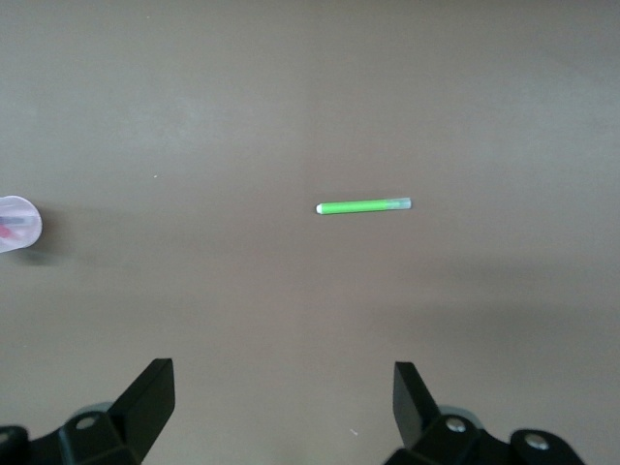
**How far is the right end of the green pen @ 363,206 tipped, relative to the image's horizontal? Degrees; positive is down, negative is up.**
-4

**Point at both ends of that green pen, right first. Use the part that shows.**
411,203 and 316,209

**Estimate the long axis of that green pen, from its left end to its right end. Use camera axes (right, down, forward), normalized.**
[1.00, -0.06, -0.05]

